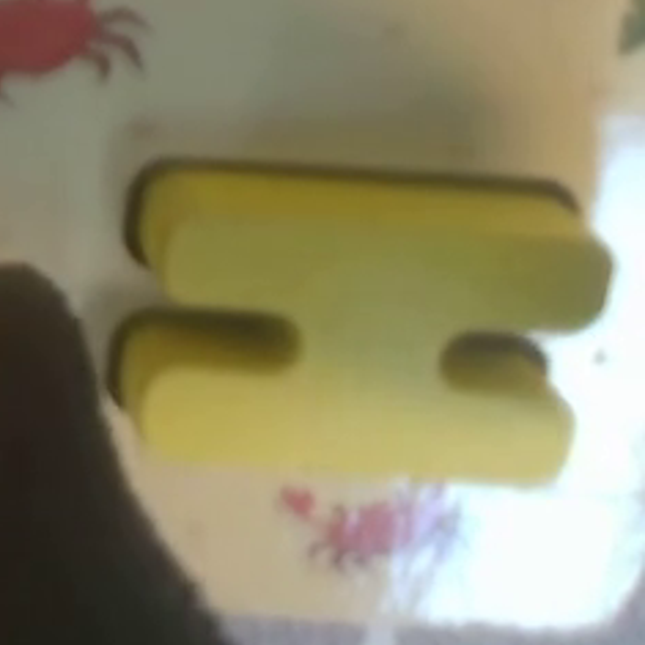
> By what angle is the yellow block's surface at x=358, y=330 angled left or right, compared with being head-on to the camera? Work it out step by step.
Normal (right, down, forward): (0.24, 0.41, -0.88)
Result: 16° right
